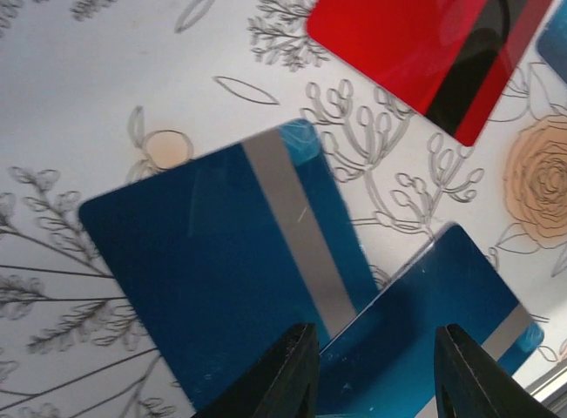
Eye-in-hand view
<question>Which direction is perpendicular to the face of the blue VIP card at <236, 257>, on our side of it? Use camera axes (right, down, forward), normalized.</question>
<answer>[0.09, 0.15, -0.98]</answer>
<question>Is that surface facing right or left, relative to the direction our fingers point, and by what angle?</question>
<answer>right by 20°</answer>
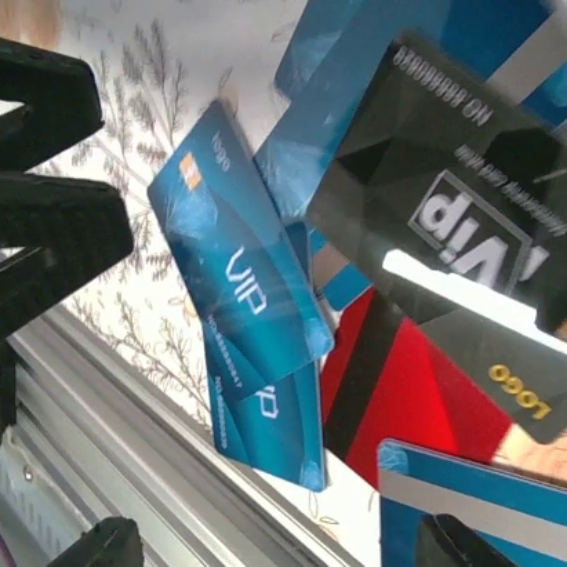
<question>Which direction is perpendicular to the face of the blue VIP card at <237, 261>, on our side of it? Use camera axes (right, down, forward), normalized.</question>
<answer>[-0.69, 0.13, -0.71]</answer>
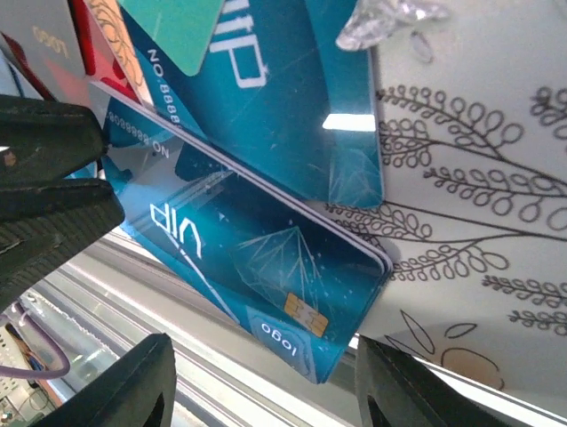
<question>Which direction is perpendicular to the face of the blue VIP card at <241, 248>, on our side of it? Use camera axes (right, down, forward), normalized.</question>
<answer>[-0.58, 0.49, -0.65]</answer>
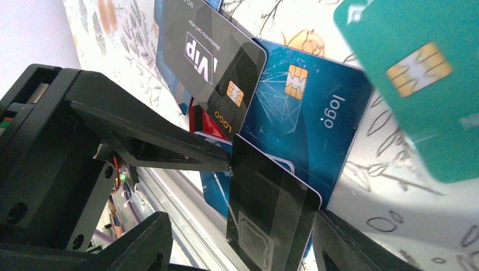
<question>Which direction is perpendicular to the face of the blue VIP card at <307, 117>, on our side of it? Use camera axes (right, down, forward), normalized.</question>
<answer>[-0.77, 0.27, -0.58]</answer>
